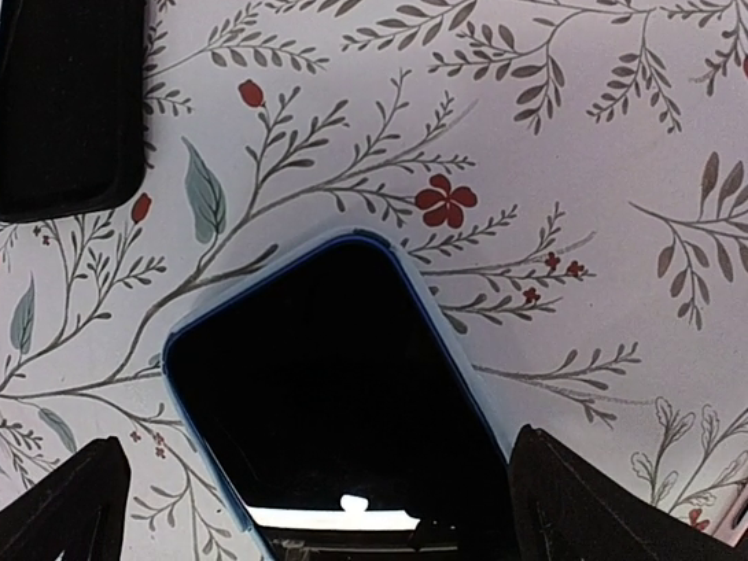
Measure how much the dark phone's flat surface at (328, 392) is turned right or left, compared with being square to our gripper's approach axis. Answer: 19 degrees left.
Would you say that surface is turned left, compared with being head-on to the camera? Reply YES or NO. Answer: YES
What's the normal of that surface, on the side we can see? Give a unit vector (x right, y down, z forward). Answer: x=-0.17, y=0.05, z=-0.98
